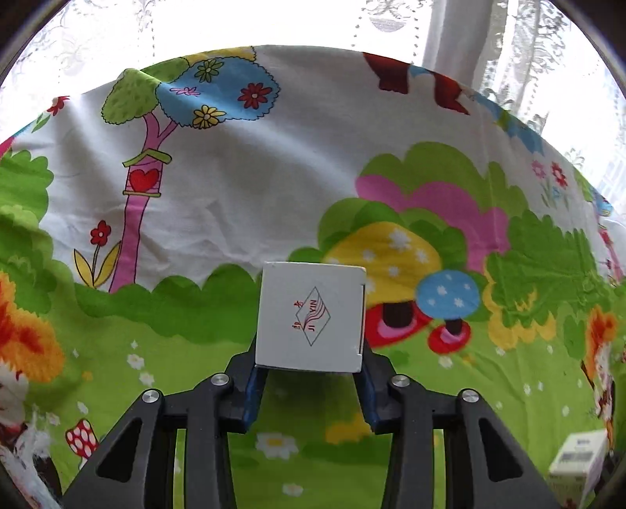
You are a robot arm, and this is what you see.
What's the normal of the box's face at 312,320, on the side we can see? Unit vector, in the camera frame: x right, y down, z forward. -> (-0.01, -0.32, -0.95)
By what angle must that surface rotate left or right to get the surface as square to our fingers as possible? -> Turn it 3 degrees right
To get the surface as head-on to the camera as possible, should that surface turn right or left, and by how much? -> Turn it 1 degree right
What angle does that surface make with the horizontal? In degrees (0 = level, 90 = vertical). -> 22 degrees
